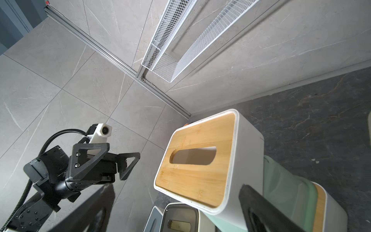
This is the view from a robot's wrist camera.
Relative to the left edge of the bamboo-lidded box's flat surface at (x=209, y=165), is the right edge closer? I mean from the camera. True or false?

True.

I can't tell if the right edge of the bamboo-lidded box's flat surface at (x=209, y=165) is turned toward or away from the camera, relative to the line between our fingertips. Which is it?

Toward.

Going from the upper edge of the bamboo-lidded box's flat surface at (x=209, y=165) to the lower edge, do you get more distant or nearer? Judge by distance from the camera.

Nearer.

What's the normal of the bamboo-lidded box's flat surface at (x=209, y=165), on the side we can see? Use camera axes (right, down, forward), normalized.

x=-0.75, y=-0.53, z=-0.39

